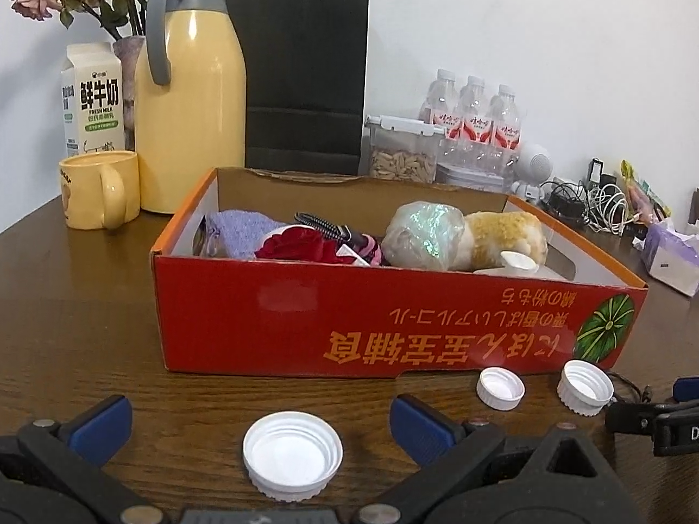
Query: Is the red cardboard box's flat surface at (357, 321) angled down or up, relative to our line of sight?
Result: down
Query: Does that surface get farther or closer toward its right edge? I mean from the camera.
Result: farther
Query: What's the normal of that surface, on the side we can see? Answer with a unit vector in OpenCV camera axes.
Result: x=0.16, y=0.46, z=-0.87
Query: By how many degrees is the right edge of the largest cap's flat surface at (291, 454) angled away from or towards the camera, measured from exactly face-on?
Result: 7° away
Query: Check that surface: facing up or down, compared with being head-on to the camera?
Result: up
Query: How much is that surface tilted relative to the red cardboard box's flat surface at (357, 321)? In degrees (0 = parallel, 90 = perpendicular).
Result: 90°
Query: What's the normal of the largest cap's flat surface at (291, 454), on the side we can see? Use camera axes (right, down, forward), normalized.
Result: x=0.15, y=-0.89, z=-0.43
